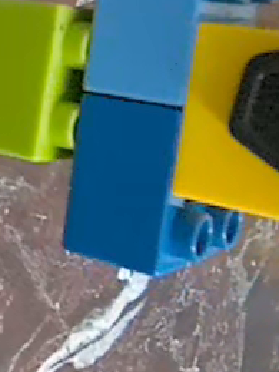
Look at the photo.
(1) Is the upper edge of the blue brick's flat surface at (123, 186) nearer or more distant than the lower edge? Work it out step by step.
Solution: Normal (right, down, forward): (-0.25, 0.15, -0.96)
Result: Nearer.
